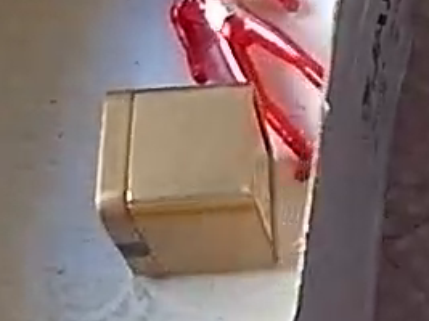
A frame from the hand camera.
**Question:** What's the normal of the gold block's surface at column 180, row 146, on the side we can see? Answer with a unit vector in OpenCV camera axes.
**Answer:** x=-0.16, y=-0.51, z=-0.85

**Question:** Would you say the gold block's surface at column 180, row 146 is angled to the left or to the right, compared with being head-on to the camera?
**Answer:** Left

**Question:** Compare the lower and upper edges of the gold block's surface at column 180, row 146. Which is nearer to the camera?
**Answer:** Lower

